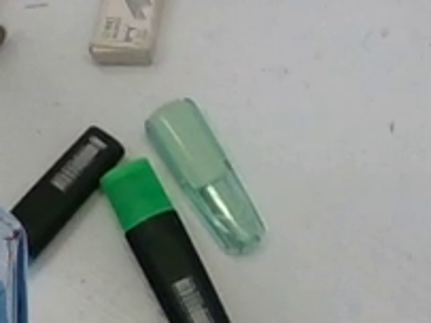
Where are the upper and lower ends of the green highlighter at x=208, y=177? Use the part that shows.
x=163, y=105 and x=253, y=249
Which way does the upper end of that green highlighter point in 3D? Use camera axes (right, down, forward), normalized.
x=-0.52, y=-0.80, z=0.30
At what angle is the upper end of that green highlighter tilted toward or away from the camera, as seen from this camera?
17° away from the camera.
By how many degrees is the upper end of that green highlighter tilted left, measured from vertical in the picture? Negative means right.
32
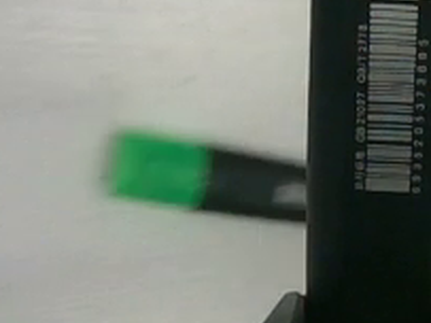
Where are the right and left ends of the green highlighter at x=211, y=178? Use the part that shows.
x=308, y=199 and x=108, y=157
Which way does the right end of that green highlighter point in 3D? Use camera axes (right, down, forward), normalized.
x=0.95, y=0.21, z=0.25
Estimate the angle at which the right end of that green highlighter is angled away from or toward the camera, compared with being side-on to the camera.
15° away from the camera.
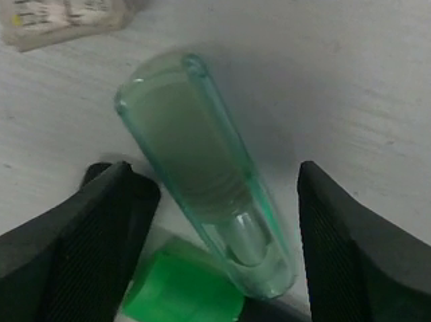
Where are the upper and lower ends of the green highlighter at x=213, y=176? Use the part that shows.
x=149, y=60 and x=279, y=295
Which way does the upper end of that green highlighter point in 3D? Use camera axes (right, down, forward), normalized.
x=-0.43, y=-0.79, z=-0.44
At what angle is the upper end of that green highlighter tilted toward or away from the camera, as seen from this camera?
29° toward the camera.
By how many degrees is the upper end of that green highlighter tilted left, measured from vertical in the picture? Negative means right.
29
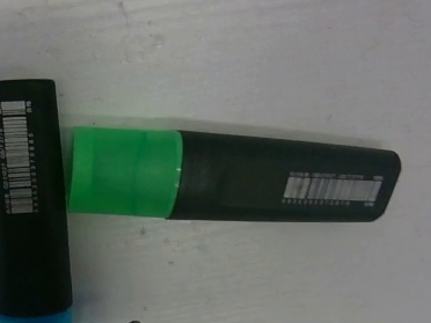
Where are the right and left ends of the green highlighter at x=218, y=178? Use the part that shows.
x=396, y=189 and x=70, y=170
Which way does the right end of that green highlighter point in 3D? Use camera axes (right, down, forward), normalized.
x=0.92, y=0.09, z=0.38
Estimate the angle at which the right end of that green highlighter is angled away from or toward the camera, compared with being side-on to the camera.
26° away from the camera.
